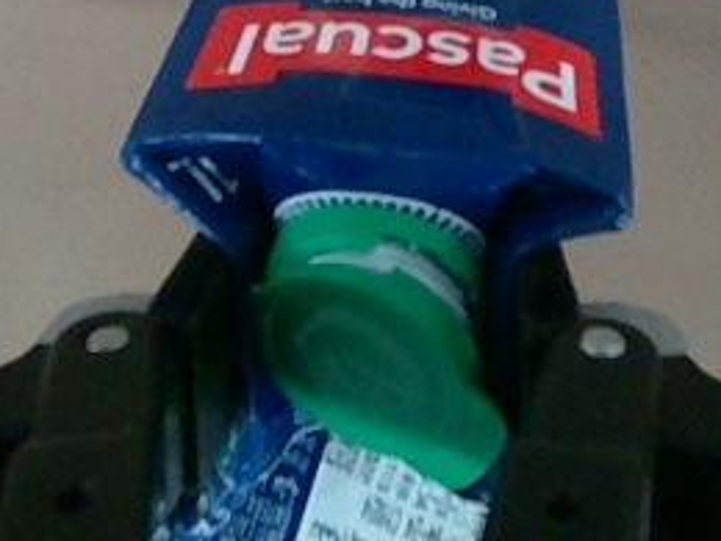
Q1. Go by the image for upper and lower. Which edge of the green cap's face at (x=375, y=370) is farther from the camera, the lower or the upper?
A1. the lower edge

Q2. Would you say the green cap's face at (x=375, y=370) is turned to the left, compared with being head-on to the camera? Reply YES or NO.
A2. YES

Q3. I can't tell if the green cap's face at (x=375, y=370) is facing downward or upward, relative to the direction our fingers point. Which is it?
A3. downward

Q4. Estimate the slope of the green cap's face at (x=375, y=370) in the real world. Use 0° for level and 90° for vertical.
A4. 17 degrees

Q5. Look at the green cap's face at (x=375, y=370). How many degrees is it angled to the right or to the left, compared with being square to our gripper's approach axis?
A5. 15 degrees to the left

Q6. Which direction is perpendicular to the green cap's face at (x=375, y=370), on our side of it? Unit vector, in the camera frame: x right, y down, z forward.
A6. [-0.33, 0.55, -0.77]

